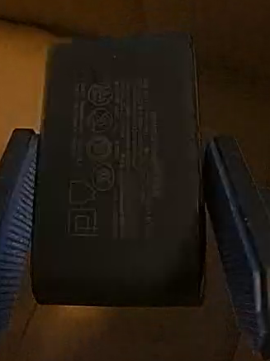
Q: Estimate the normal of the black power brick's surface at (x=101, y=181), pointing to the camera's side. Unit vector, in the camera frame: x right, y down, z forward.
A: [-0.12, -0.23, -0.97]
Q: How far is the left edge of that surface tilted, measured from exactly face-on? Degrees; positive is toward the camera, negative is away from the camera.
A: -11
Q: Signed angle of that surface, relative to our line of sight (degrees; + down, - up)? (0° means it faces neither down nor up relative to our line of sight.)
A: -13
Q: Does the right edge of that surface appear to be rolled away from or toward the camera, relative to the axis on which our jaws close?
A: toward
